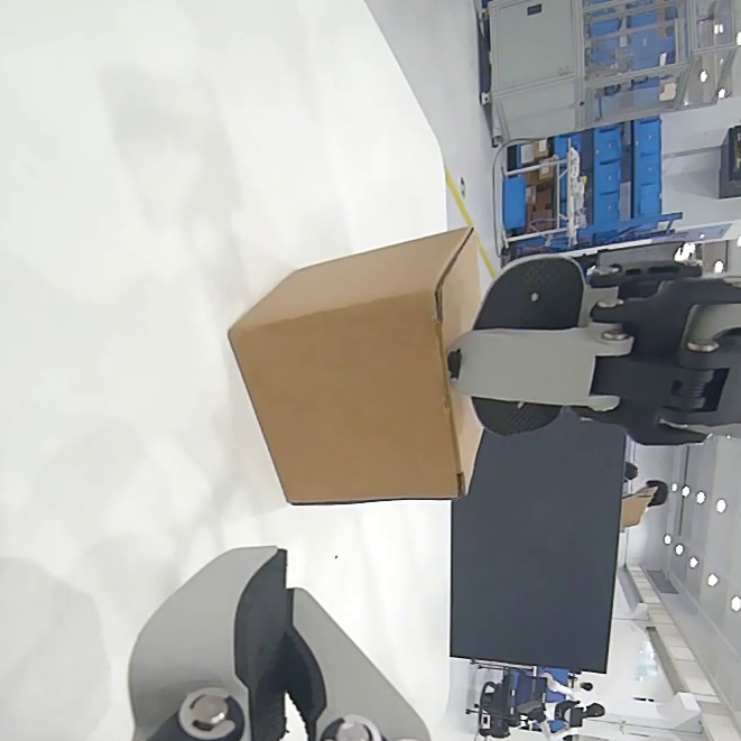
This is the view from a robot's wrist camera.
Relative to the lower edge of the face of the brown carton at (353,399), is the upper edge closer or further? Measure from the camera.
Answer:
closer
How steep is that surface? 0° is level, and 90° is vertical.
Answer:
90°
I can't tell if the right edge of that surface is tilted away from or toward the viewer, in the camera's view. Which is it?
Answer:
toward
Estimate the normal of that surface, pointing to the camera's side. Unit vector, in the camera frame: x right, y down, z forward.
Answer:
(-0.24, 0.38, -0.89)
